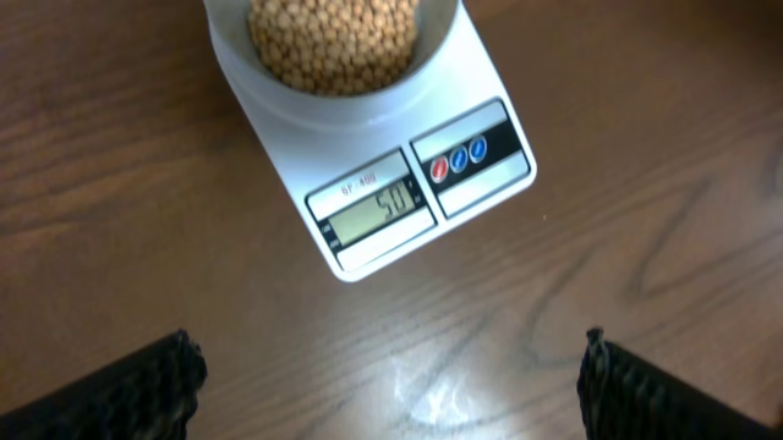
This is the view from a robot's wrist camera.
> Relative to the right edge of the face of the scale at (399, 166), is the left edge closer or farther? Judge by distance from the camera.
closer
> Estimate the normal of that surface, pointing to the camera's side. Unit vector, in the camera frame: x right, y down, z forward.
x=0.18, y=0.08, z=-0.98
